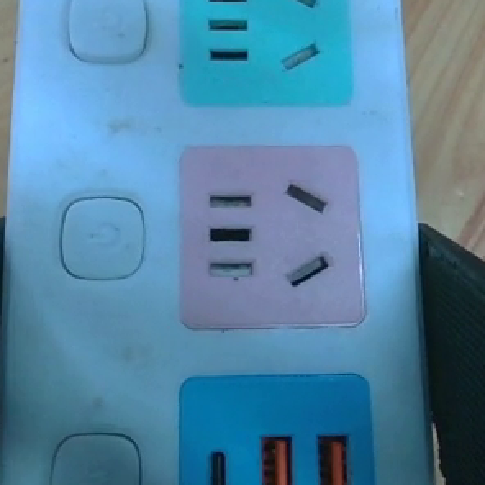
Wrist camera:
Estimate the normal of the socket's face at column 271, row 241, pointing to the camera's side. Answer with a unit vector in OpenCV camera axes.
[0.07, -0.11, -0.99]
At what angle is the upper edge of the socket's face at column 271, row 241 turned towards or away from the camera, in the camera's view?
6 deg away from the camera
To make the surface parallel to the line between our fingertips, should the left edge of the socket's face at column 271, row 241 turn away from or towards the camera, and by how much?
turn it 2 deg away from the camera
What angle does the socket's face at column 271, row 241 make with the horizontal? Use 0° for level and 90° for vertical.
0 deg
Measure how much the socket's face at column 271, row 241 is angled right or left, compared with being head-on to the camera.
6 deg right
